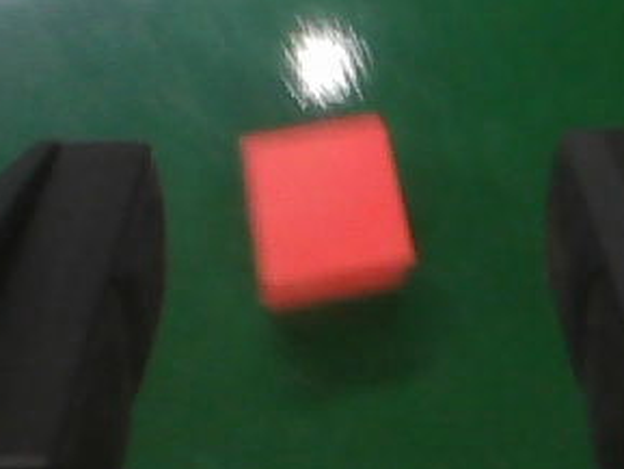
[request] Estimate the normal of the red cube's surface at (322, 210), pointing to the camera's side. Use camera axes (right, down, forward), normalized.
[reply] x=-0.02, y=-0.27, z=-0.96
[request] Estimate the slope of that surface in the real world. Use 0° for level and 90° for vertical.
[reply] 4 degrees
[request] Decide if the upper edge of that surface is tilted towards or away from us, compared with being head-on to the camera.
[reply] Away from us
